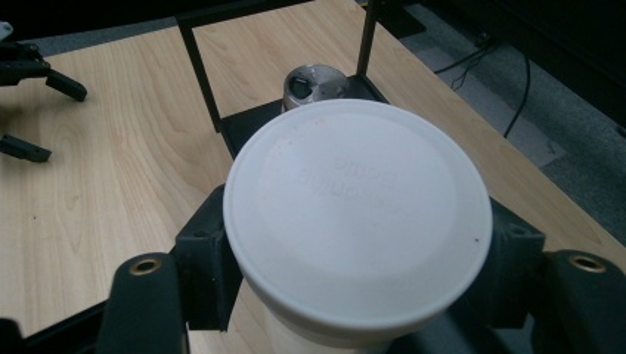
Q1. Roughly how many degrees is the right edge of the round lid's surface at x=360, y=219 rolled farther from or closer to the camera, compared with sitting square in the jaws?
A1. 0 deg

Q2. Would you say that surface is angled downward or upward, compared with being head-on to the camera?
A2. Upward

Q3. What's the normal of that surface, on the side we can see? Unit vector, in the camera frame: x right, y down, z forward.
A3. x=0.02, y=-0.56, z=-0.83

